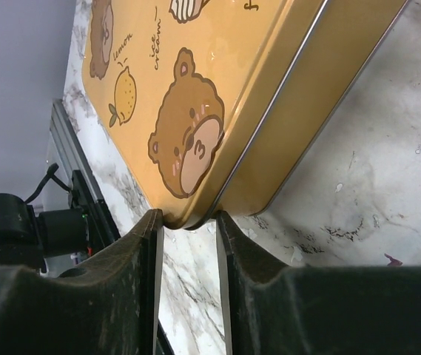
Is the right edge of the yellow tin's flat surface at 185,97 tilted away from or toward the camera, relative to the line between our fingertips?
Toward
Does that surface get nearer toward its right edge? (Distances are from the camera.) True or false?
True
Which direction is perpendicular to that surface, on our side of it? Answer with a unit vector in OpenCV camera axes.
x=-0.76, y=0.04, z=-0.65
